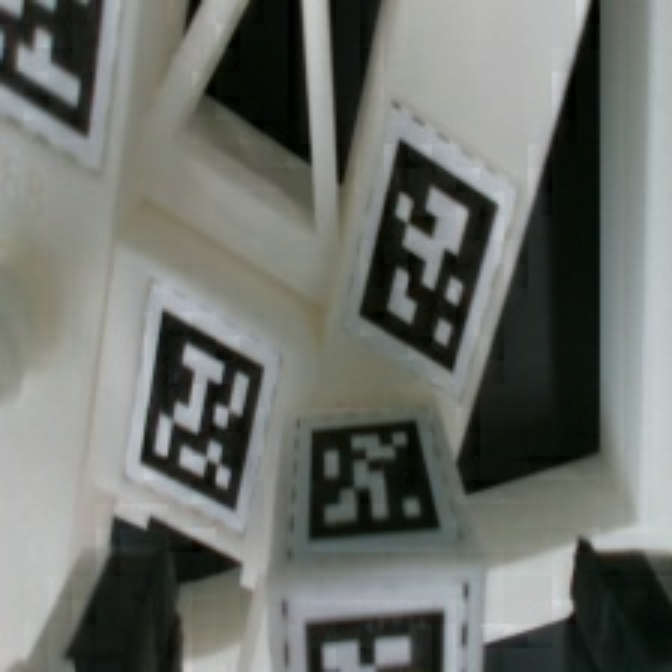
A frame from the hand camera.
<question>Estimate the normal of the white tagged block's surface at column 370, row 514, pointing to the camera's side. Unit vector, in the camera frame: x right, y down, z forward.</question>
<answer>x=-0.04, y=-0.93, z=-0.37</answer>
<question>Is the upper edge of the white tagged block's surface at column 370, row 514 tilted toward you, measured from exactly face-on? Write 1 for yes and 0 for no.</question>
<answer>0</answer>
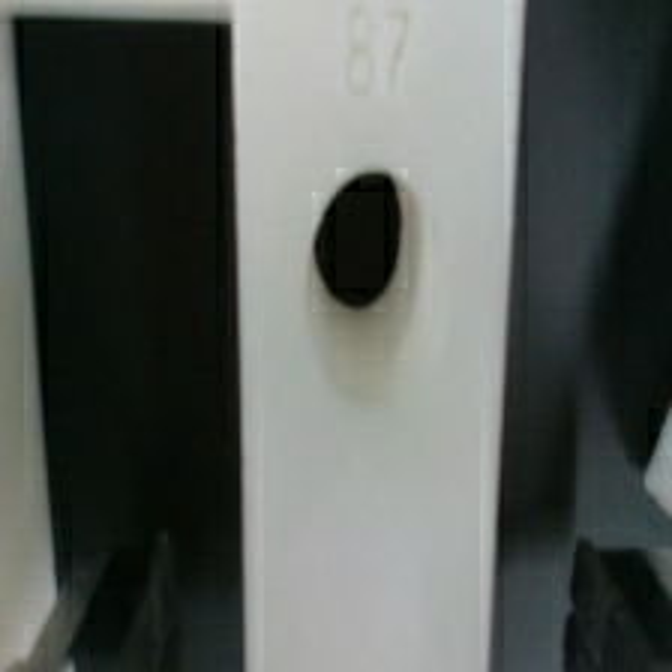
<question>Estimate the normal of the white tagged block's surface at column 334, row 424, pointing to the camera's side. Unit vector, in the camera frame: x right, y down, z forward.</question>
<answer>x=0.03, y=0.22, z=-0.97</answer>
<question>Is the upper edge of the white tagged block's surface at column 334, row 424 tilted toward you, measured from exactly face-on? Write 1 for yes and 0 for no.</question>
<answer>1</answer>
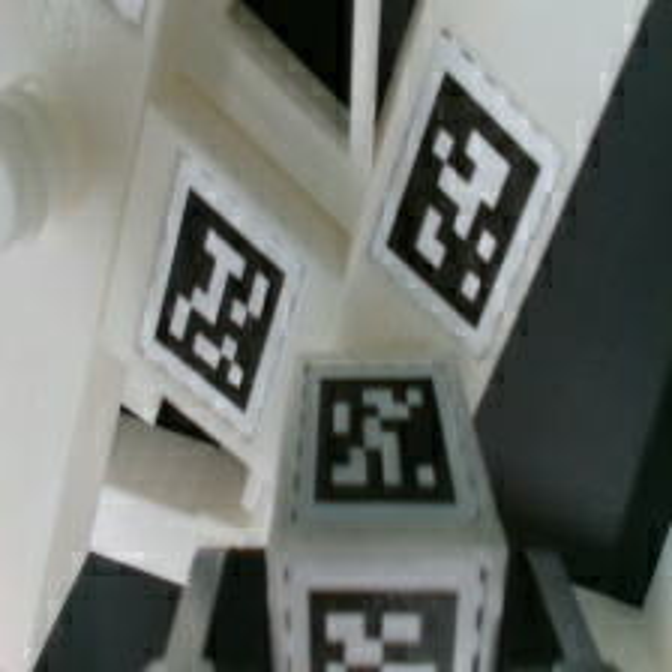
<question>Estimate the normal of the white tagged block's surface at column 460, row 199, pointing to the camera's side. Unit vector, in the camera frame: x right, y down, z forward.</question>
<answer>x=-0.07, y=0.38, z=-0.92</answer>
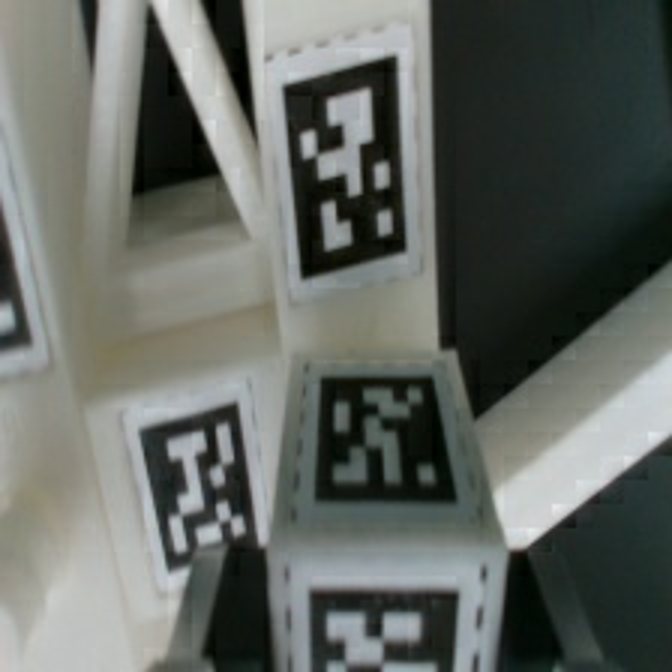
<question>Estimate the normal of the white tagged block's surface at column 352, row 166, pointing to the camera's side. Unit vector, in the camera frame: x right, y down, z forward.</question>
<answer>x=0.04, y=0.37, z=-0.93</answer>
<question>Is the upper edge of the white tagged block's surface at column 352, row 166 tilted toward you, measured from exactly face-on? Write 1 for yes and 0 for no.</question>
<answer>1</answer>
